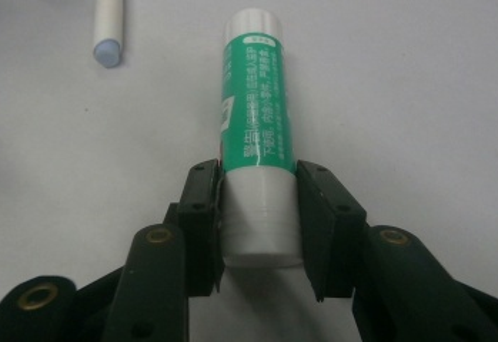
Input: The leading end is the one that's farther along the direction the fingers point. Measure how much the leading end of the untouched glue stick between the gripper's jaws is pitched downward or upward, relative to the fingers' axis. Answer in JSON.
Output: {"direction": "up", "degrees": 47}
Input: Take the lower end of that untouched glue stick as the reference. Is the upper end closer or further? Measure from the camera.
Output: further
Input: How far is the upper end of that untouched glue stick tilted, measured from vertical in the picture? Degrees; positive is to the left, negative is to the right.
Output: 4
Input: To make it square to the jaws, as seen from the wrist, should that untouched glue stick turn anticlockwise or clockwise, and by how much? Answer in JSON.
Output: {"turn": "clockwise", "degrees": 2}
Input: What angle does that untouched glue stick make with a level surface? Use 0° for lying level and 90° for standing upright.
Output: 0°
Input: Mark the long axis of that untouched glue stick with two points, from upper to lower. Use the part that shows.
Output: (245, 9) and (263, 266)
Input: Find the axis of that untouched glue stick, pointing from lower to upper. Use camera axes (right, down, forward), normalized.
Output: [-0.05, -0.91, 0.42]
